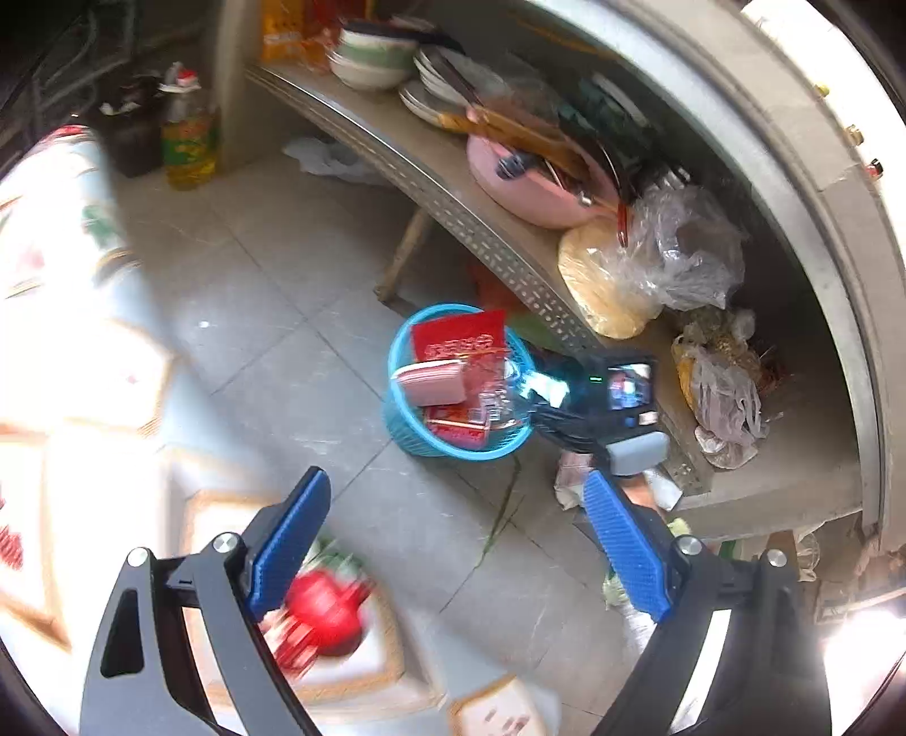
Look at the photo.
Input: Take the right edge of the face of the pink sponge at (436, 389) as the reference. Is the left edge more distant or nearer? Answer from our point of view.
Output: nearer
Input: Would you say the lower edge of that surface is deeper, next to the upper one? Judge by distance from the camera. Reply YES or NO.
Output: YES
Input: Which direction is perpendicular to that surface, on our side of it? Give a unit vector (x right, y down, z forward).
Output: x=0.25, y=0.79, z=-0.56
